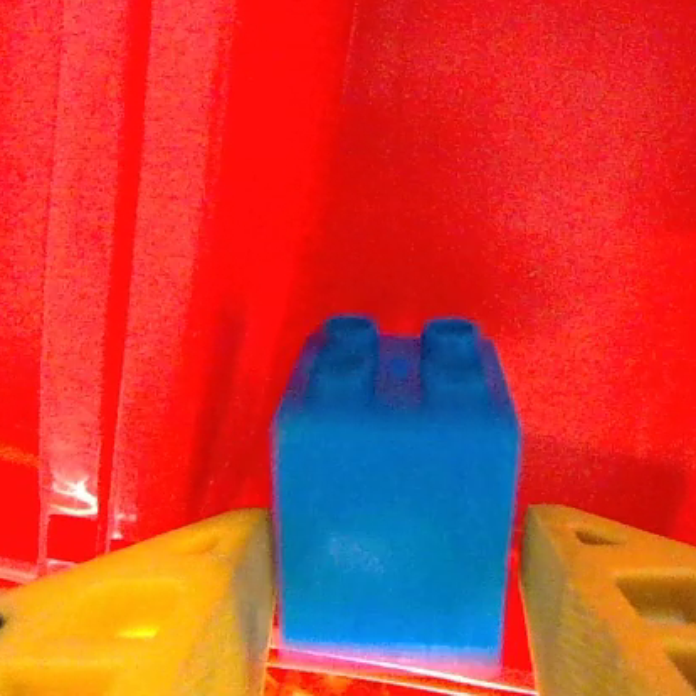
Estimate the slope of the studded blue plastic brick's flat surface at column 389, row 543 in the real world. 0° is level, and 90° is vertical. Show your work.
Normal (right, down, forward): (-0.10, 0.34, -0.93)
Up: (-0.13, 0.30, -0.94)
Result: 3 deg
